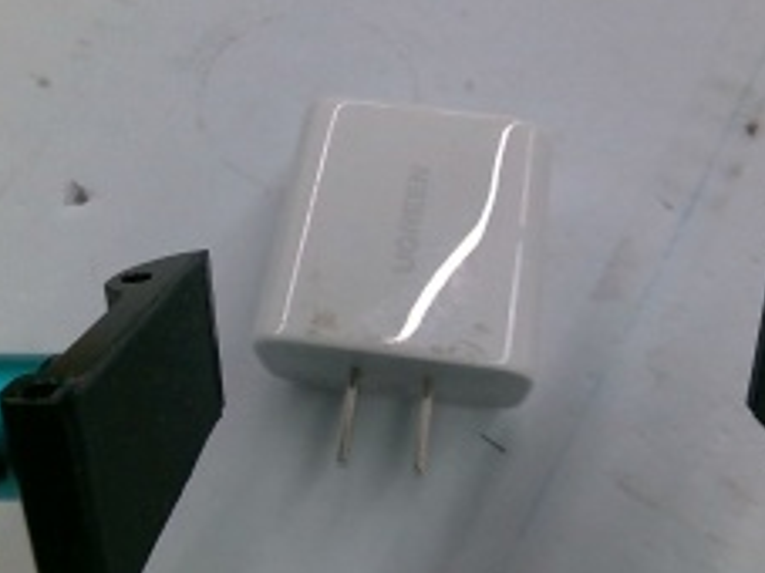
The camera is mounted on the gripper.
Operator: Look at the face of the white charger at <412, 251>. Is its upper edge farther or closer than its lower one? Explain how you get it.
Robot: Normal (right, down, forward): [-0.02, -0.37, -0.93]
Result: farther
